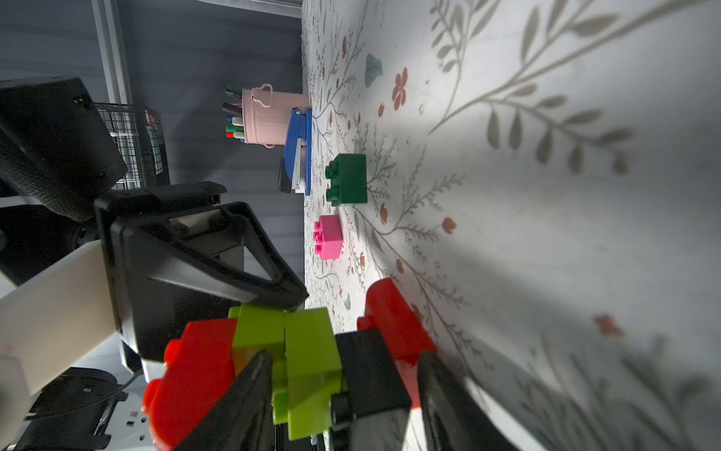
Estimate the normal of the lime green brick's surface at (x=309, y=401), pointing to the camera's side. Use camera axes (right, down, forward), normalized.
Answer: (0.26, 0.29, -0.92)
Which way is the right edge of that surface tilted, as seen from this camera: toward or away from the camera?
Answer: away
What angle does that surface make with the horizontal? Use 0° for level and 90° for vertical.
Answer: 88 degrees
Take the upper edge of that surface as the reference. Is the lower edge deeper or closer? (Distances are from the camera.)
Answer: deeper
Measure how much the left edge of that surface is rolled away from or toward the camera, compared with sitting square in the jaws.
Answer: 13 degrees toward
